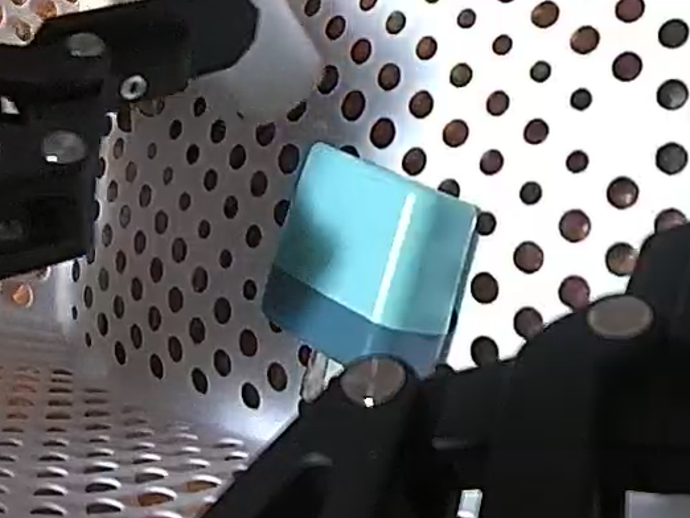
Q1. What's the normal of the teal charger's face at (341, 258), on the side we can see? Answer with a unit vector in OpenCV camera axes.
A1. [-0.71, 0.01, -0.70]

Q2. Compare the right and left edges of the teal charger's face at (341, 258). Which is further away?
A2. Left

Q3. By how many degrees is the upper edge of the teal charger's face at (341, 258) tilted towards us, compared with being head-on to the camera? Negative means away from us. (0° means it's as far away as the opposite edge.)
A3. 1

